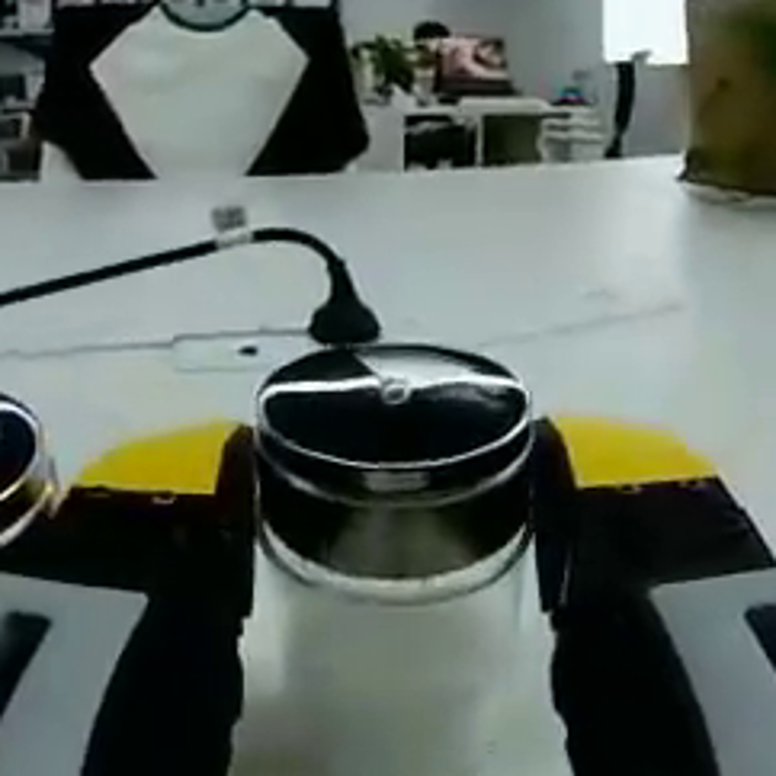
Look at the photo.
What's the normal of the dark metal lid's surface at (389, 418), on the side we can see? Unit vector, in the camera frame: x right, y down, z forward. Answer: [-0.03, -0.82, -0.57]
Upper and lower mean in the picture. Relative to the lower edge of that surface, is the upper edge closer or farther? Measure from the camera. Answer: Farther
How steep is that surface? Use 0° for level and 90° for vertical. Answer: 9 degrees
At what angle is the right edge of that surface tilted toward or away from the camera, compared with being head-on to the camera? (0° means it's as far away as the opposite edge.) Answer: 2 degrees toward the camera
